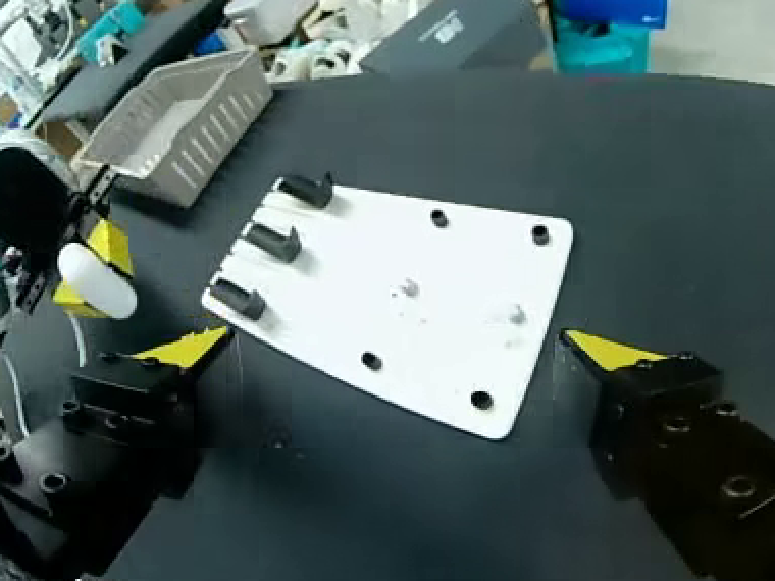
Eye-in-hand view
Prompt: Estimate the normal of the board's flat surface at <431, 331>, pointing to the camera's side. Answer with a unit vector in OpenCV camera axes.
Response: [-0.38, -0.43, -0.82]

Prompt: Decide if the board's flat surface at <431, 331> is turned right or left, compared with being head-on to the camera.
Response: left

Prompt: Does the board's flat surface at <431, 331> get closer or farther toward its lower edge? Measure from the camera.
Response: closer

